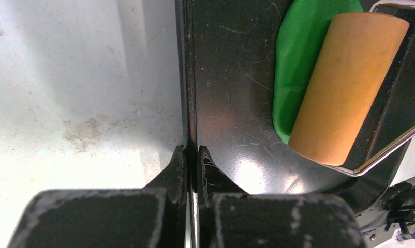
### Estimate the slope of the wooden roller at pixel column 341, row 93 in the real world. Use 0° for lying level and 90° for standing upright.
0 degrees

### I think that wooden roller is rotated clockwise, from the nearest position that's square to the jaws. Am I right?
yes

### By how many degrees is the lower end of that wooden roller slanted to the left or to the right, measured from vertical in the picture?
to the left by 24 degrees

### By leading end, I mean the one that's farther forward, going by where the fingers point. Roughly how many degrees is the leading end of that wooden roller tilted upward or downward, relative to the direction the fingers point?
upward by 60 degrees

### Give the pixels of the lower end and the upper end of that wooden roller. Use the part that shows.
column 312, row 160 and column 376, row 13

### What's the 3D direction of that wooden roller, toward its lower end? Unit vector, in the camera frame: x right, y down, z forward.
[-0.22, 0.92, 0.33]

